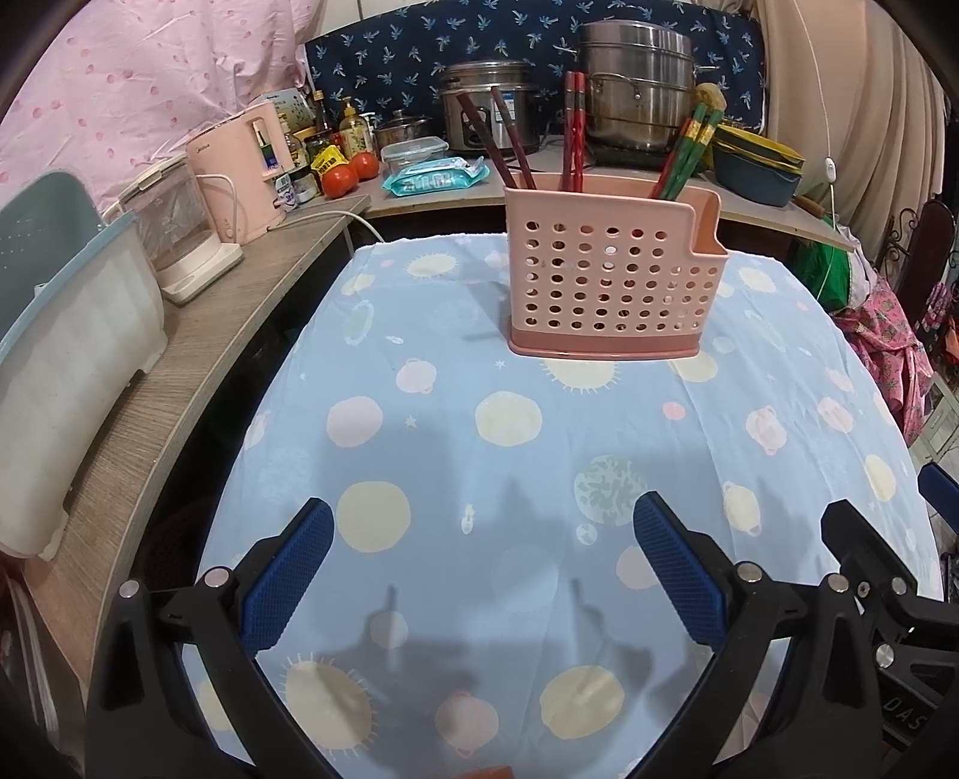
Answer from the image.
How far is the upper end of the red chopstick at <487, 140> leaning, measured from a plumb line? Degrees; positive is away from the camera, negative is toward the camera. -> -12
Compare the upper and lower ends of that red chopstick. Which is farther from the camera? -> The lower end.
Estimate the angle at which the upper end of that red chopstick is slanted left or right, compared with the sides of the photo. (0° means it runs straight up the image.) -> Left by 29 deg.
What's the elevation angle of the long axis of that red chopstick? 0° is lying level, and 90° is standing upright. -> 66 deg.
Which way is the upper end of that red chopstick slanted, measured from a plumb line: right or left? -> Left.
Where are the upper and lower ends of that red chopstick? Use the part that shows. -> <460, 93> and <513, 189>
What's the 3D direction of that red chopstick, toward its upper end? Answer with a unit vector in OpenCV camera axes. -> [-0.43, -0.43, -0.79]
